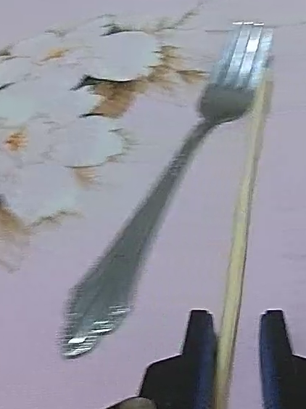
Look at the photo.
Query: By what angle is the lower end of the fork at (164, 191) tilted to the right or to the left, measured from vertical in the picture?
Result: left by 31 degrees
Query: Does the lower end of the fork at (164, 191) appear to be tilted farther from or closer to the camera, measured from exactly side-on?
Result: closer
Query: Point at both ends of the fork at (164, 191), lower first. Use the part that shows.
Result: (67, 358) and (269, 28)
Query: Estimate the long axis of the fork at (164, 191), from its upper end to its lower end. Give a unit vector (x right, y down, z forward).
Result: (-0.44, 0.71, -0.56)
